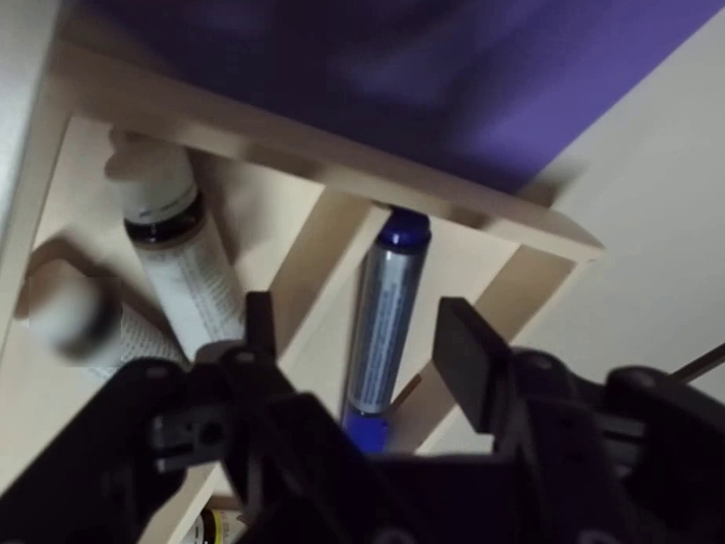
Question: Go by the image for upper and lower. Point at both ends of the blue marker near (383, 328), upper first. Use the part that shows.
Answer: (408, 210) and (357, 450)

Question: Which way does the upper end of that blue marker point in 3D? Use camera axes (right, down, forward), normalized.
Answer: (0.12, -0.76, -0.64)

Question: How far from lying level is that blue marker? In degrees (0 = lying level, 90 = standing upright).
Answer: 2°

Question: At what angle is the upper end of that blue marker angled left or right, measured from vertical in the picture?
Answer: 12° right

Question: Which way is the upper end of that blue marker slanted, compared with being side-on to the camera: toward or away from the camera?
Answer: Toward

